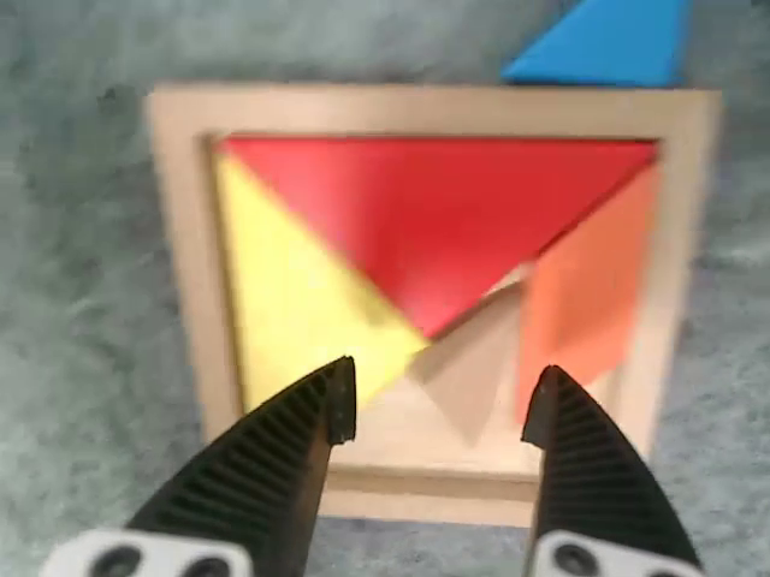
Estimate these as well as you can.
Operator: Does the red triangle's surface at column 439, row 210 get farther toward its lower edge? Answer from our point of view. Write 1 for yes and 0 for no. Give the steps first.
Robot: Normal (right, down, forward): [-0.10, 0.36, -0.93]
Result: 1
